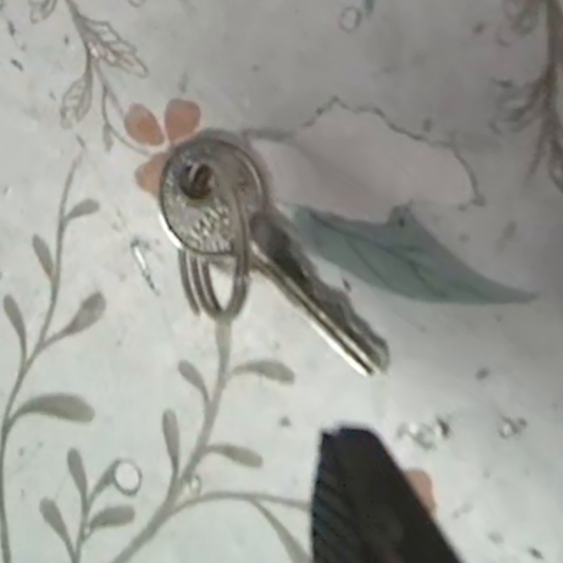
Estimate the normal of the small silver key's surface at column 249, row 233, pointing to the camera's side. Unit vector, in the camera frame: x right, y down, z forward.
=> [-0.13, 0.33, -0.94]
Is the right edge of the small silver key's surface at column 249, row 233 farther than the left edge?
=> No
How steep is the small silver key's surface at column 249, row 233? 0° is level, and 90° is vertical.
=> 7 degrees
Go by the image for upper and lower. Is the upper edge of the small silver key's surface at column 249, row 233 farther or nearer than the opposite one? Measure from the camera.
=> Nearer
